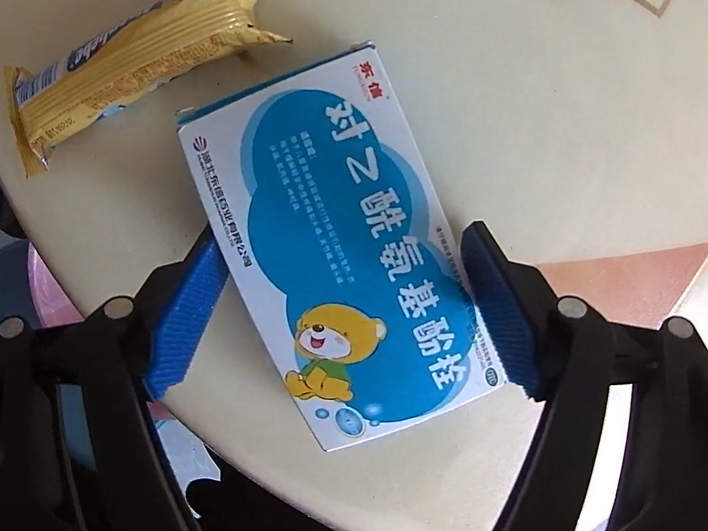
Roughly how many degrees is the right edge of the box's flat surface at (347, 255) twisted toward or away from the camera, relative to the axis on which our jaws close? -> Toward by 1 degree.
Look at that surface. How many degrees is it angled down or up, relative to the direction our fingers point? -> Up by 22 degrees.
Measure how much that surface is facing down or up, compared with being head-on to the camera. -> Down by 11 degrees.
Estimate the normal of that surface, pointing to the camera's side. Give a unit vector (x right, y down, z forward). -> x=0.00, y=0.22, z=-0.98
